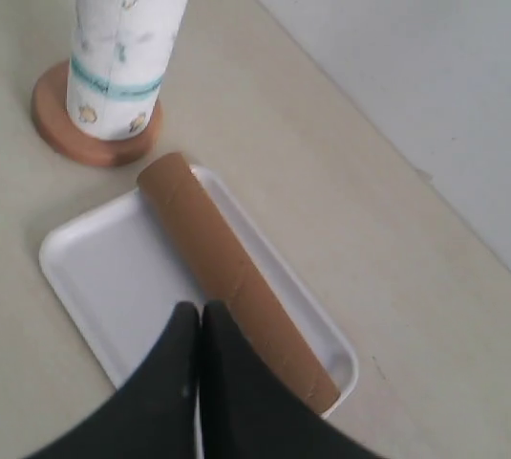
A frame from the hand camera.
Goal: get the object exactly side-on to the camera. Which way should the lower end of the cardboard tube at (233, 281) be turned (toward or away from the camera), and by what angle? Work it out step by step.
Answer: Ends: lower (328, 408); upper (147, 167)
Axis, upper to lower (right, down, forward): x=0.61, y=0.78, z=-0.12
Result: Turn it 4° away from the camera.
